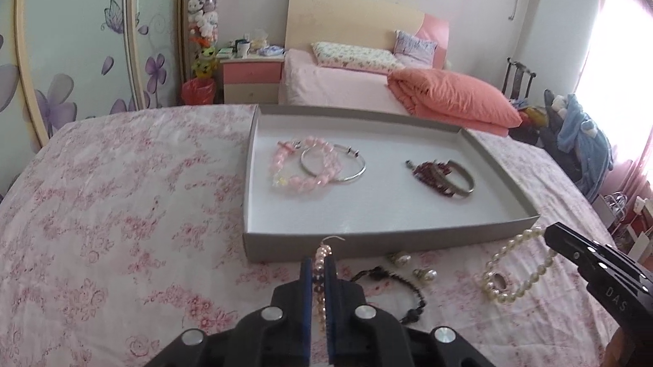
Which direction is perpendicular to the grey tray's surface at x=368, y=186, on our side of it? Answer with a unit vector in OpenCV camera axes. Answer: (0.16, -0.74, -0.66)
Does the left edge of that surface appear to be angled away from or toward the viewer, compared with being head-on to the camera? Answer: Toward the viewer.
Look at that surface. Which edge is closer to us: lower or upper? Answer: The lower edge.
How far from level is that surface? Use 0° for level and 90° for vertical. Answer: 1°.
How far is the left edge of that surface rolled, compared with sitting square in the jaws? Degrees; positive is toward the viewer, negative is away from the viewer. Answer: 7
